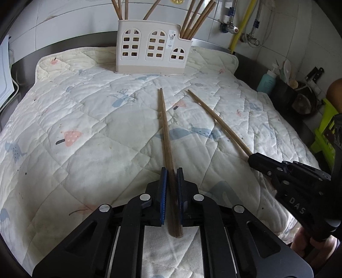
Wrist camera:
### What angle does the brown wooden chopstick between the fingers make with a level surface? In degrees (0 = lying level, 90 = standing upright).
1°

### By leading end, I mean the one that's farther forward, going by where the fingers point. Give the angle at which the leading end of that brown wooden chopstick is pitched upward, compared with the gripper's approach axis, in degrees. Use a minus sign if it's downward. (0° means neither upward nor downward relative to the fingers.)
33

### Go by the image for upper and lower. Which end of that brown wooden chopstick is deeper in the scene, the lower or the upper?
upper

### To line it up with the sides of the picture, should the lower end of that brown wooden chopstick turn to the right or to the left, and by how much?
turn it left by 7°

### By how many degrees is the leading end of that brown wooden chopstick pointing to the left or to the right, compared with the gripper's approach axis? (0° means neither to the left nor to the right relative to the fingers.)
left by 7°

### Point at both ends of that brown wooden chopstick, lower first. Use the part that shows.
(178,237) and (161,88)

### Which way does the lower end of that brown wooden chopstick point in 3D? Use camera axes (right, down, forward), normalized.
x=0.10, y=0.74, z=-0.66

